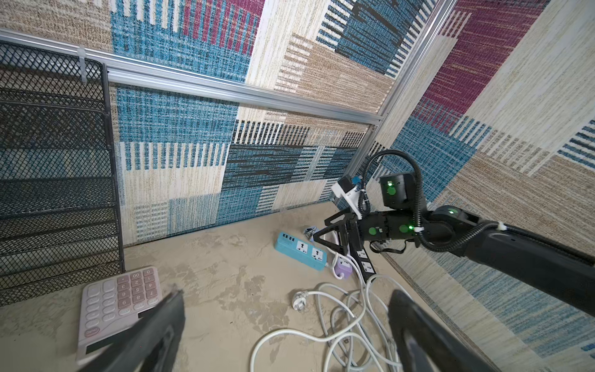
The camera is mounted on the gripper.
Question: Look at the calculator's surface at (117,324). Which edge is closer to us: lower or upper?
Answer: lower

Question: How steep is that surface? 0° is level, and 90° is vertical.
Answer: 9°

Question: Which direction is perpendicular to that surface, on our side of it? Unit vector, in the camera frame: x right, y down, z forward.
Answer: (0.28, -0.87, -0.40)

